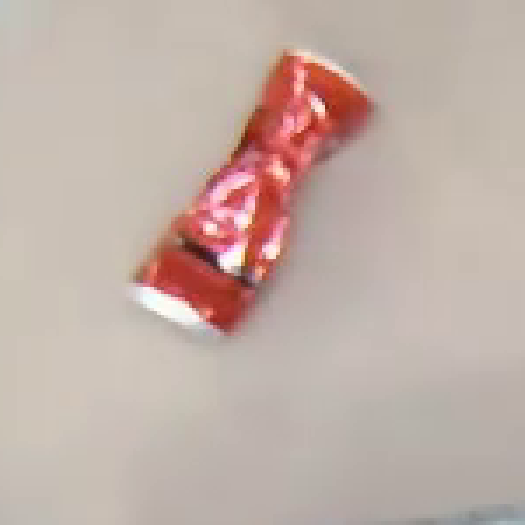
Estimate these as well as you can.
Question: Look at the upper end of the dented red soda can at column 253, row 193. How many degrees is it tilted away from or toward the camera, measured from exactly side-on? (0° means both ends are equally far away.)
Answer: Away from the camera by 7°

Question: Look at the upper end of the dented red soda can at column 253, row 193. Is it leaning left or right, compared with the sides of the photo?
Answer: Right

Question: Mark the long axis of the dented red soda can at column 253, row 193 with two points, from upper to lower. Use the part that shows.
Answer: column 335, row 66 and column 178, row 323

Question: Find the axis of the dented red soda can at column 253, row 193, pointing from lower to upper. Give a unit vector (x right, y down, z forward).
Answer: (0.48, -0.87, 0.08)

